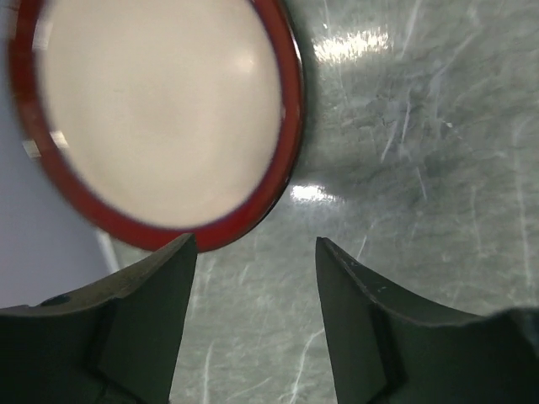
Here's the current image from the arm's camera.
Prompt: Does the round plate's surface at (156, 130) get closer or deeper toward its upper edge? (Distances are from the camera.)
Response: closer

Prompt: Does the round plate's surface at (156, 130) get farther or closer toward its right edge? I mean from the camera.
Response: closer

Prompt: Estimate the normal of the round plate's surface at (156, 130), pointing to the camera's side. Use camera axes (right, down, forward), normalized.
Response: (-0.24, 0.33, -0.91)

